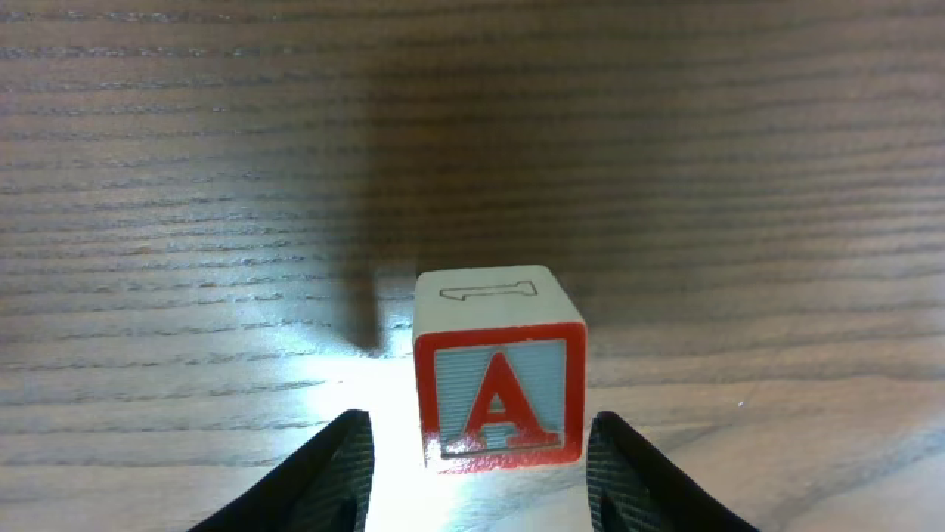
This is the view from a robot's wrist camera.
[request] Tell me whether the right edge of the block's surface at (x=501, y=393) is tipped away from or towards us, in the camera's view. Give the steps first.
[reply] Normal (right, down, forward): [0.10, 0.26, -0.96]
Result: away
